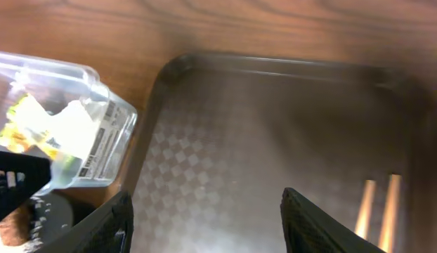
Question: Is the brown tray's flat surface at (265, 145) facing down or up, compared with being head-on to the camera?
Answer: up

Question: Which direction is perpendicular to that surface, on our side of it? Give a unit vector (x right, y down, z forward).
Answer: (-0.25, -0.30, -0.92)

